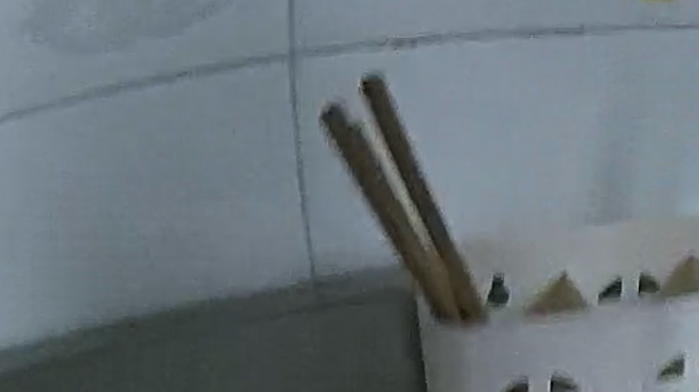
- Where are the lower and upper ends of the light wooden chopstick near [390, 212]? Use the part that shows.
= [453, 320] and [330, 103]
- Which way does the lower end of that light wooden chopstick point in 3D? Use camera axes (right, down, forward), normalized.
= [0.43, 0.67, 0.60]
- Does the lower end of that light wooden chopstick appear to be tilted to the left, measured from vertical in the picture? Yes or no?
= no
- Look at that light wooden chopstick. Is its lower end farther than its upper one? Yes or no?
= yes
